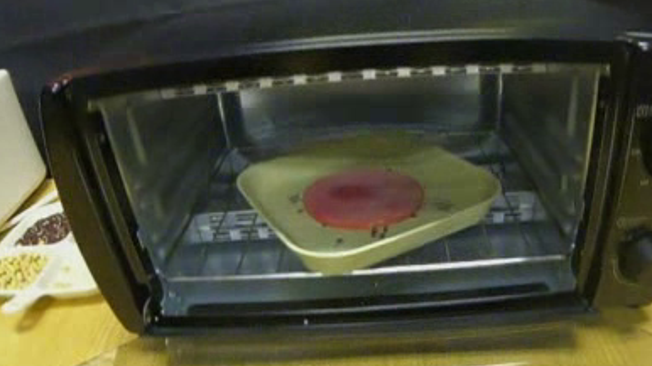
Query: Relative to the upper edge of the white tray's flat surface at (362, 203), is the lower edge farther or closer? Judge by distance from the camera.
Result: closer
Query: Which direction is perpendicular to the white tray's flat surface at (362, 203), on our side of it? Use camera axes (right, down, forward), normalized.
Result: (-0.12, -0.85, -0.52)
